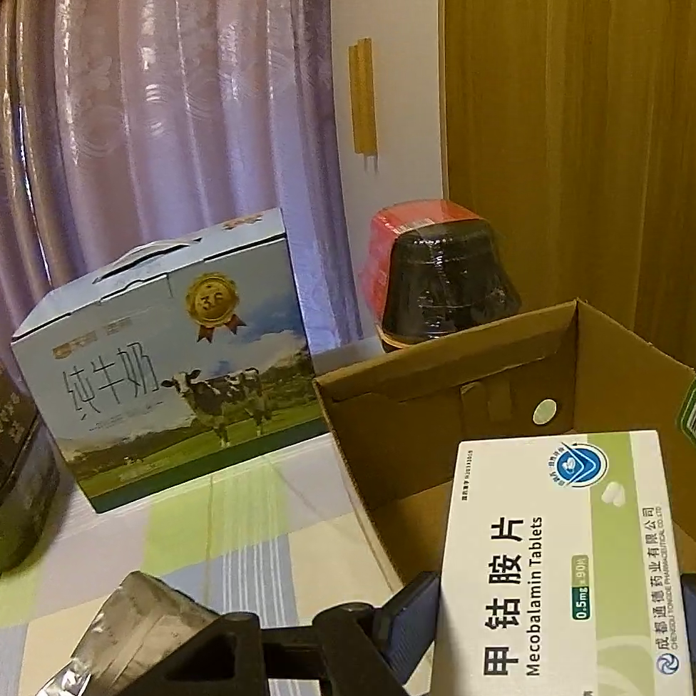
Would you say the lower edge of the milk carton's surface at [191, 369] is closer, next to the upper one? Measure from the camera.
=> no
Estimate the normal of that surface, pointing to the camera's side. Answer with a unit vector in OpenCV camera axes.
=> (0.18, 0.42, -0.89)
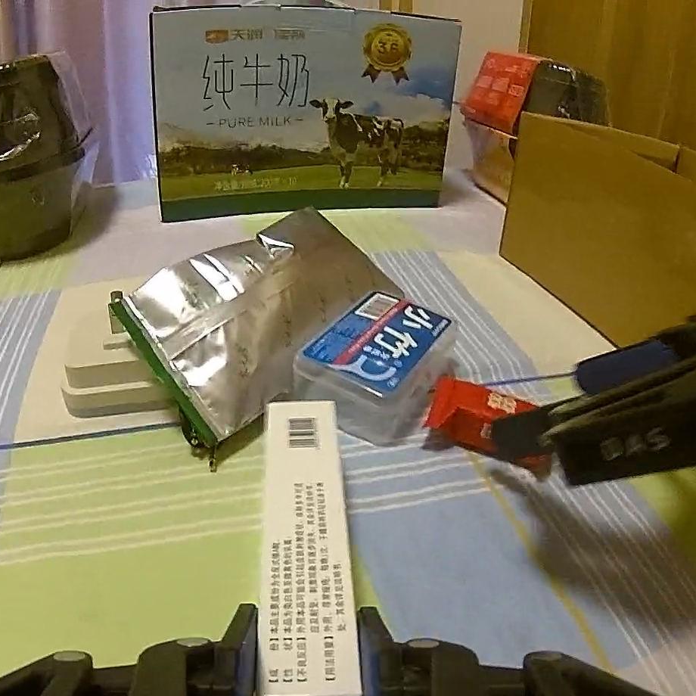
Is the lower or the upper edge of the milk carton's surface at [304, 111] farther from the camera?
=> the lower edge
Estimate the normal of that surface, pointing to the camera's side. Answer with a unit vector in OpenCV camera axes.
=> (0.31, 0.52, -0.79)
